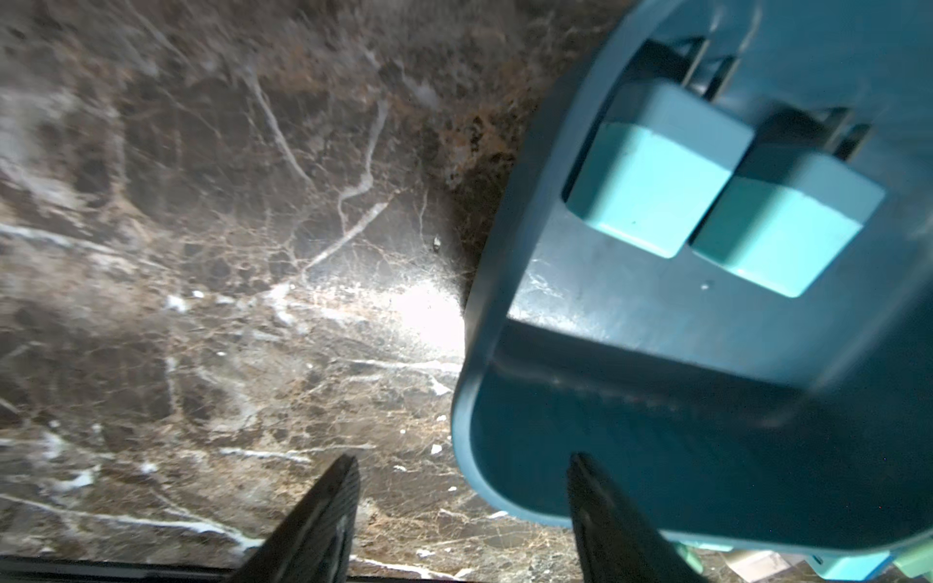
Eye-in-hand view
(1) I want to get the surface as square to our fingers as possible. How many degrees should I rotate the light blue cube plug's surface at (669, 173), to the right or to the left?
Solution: turn it 4 deg left
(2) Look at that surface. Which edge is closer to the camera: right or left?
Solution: left
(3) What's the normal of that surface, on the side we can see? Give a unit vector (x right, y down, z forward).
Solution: (0.09, 0.42, -0.90)
